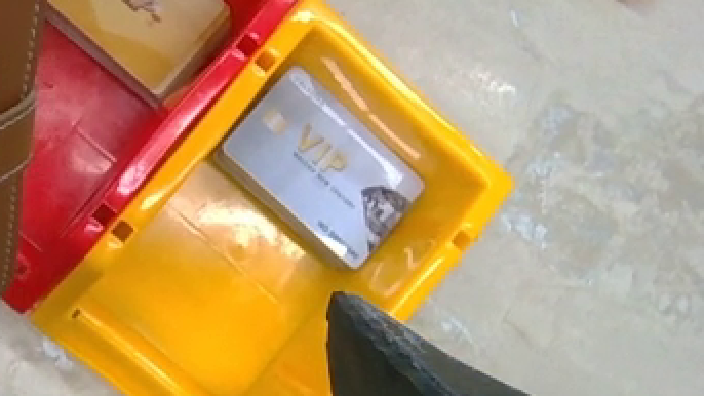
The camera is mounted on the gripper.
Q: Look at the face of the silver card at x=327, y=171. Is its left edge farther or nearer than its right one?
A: nearer
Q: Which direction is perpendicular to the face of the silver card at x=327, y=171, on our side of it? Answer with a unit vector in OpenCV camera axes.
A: [0.34, -0.01, -0.94]
